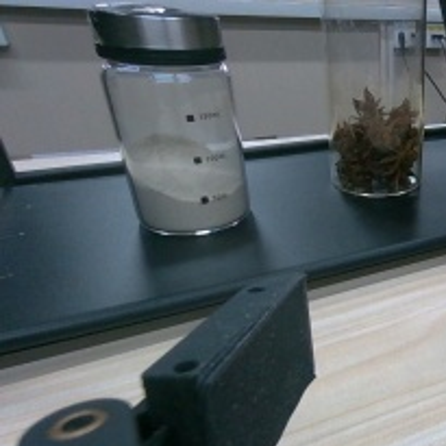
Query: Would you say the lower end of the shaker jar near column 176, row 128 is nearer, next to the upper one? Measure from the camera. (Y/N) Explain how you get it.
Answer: Ends: lower column 199, row 234; upper column 149, row 5
Axis, upper to lower (right, down, forward): [0.15, 0.92, 0.37]
Result: N
